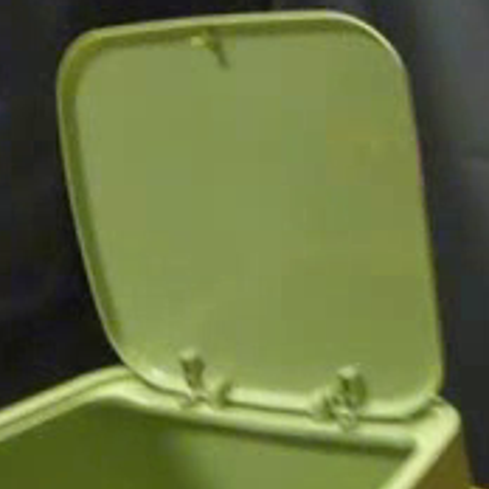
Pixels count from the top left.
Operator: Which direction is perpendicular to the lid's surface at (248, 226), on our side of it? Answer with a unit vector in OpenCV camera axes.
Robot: [-0.49, 0.27, -0.83]
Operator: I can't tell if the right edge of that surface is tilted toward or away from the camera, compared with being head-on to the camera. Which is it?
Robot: toward the camera
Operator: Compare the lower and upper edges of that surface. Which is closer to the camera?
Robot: the upper edge
